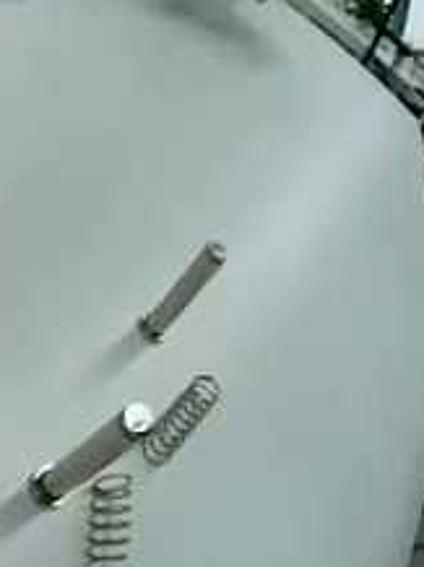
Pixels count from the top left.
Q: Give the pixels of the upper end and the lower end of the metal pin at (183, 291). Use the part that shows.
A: (221, 244) and (144, 336)
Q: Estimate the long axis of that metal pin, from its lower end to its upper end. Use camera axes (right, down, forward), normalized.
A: (0.58, -0.62, -0.53)
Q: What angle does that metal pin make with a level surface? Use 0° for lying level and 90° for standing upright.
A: 90°
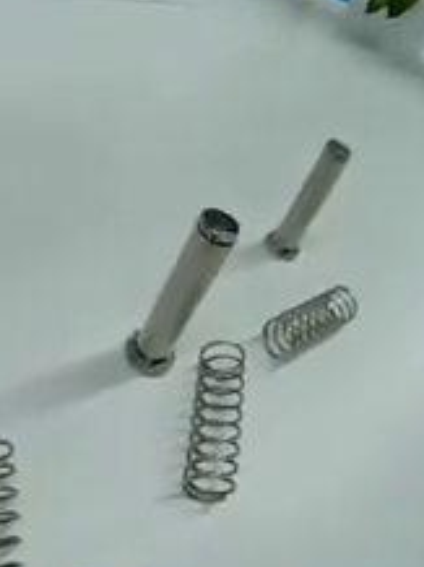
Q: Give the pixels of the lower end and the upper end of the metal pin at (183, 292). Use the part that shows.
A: (136, 370) and (227, 214)
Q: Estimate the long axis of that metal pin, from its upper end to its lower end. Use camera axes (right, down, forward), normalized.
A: (-0.42, 0.66, 0.62)
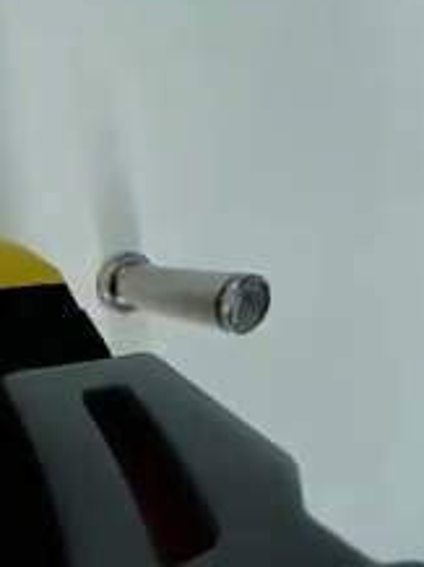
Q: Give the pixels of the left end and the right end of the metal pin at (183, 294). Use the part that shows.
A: (98, 275) and (269, 308)
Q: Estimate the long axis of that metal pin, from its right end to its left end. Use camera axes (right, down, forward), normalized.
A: (-0.57, -0.11, 0.82)
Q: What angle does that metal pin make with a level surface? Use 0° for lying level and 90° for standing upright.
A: 89°
